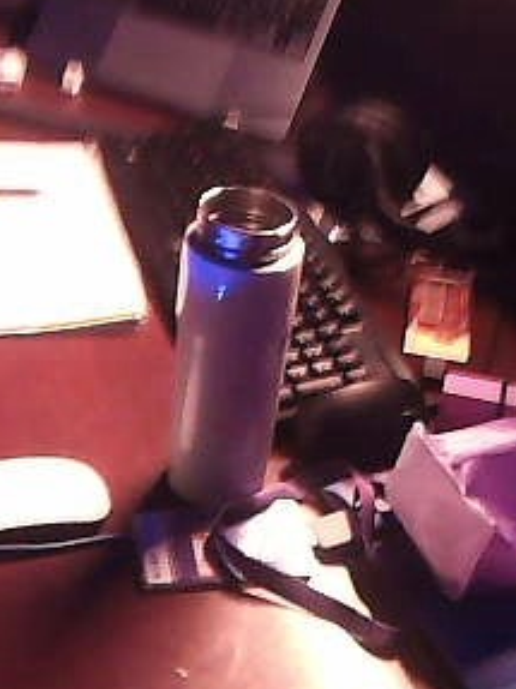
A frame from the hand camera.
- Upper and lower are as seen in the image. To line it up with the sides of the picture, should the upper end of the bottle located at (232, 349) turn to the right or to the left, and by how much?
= Turn it 6 degrees left
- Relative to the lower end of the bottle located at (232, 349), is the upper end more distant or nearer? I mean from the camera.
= Nearer
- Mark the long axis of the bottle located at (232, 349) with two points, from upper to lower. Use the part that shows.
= (250, 187) and (214, 507)
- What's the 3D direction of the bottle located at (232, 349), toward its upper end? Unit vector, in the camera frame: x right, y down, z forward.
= (0.11, -0.84, -0.53)
